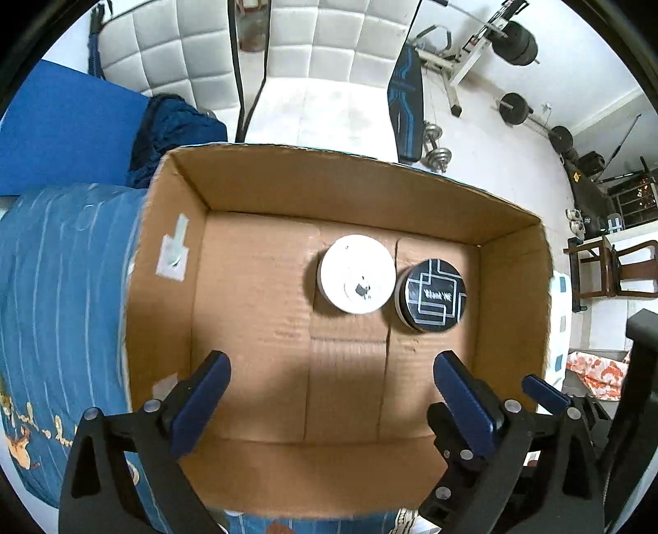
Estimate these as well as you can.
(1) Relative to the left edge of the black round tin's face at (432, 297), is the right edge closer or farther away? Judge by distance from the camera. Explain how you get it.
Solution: Normal (right, down, forward): [0.12, -0.21, -0.97]
Result: farther away
